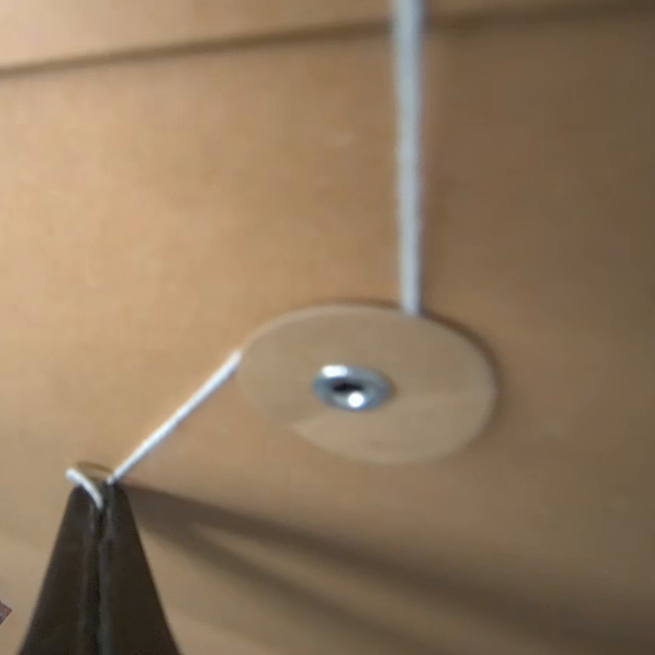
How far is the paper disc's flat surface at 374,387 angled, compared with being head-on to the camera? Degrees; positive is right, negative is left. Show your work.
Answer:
Normal (right, down, forward): x=0.02, y=0.73, z=-0.69
Result: 5
